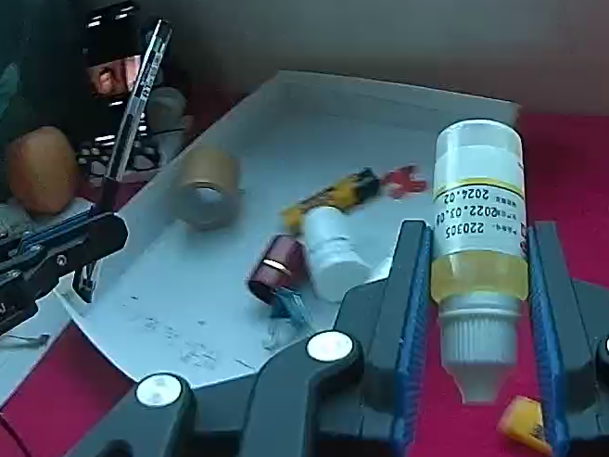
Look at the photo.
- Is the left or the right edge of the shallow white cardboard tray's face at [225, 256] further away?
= Left.
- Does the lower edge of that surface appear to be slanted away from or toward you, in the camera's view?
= Toward.
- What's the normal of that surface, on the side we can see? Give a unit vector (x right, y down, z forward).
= [-0.34, -0.67, -0.66]
